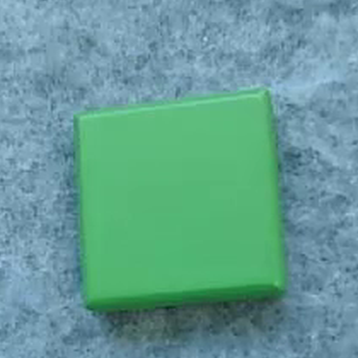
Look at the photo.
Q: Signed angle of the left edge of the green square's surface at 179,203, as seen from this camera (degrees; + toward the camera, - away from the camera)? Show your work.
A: Normal (right, down, forward): (-0.20, -0.27, -0.94)
Result: -12
